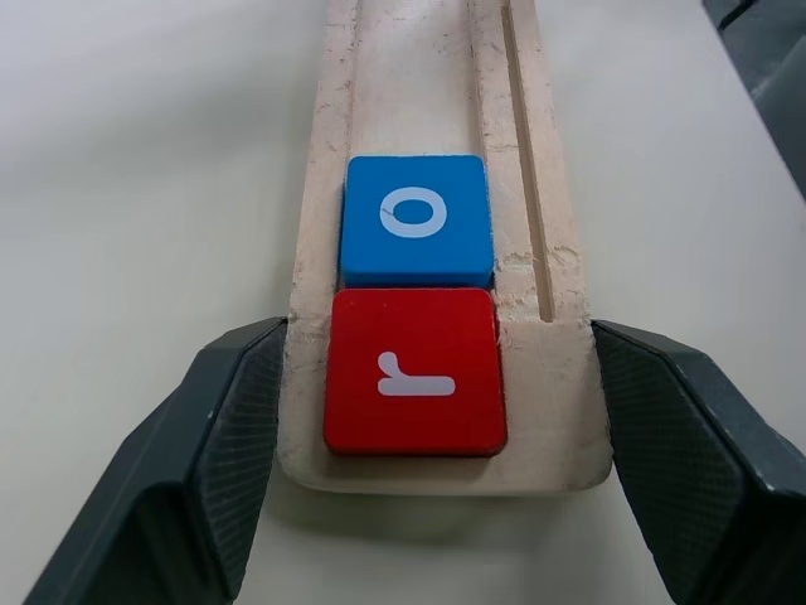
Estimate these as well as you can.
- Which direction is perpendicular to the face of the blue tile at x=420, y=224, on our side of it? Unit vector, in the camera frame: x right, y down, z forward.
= x=0.16, y=-0.47, z=-0.87
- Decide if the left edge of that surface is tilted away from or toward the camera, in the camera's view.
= toward the camera
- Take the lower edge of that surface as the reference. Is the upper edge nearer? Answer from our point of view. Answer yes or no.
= no
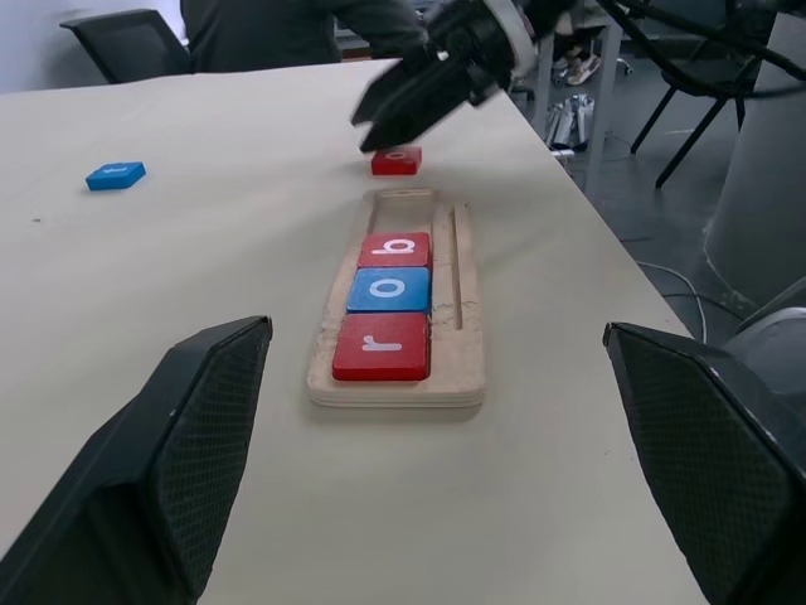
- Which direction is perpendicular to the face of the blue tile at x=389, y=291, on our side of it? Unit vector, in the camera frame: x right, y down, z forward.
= x=-0.08, y=-0.82, z=-0.56
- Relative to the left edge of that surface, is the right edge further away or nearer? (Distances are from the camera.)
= nearer
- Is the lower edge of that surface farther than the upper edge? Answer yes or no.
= no
